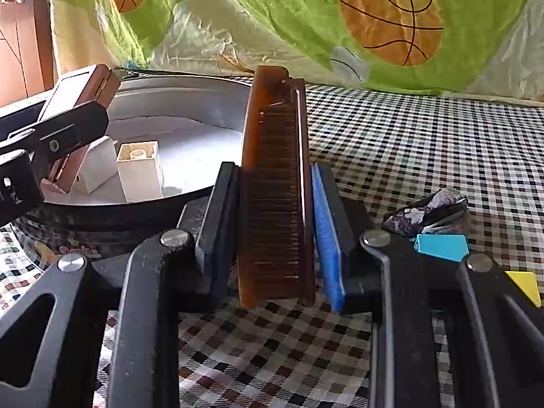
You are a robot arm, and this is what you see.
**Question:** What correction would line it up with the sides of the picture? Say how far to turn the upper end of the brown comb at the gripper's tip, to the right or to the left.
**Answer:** 0 deg

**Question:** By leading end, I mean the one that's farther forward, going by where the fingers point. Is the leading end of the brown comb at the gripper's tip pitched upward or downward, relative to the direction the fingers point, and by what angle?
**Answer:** 35 deg up

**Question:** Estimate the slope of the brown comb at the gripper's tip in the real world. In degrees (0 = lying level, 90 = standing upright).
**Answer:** 33 deg

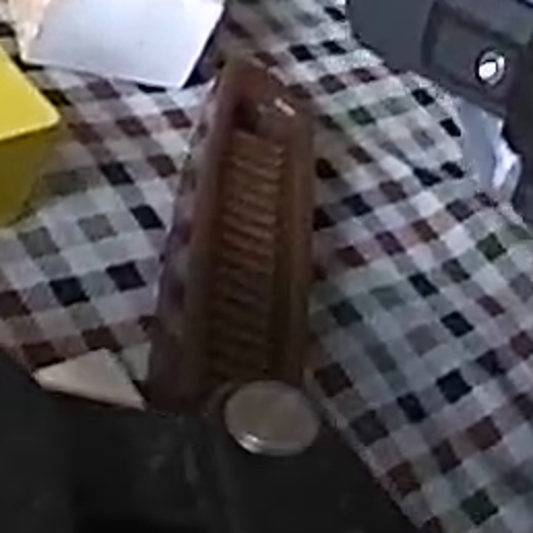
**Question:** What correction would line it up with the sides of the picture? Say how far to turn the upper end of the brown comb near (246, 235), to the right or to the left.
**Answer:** turn it 7 deg left

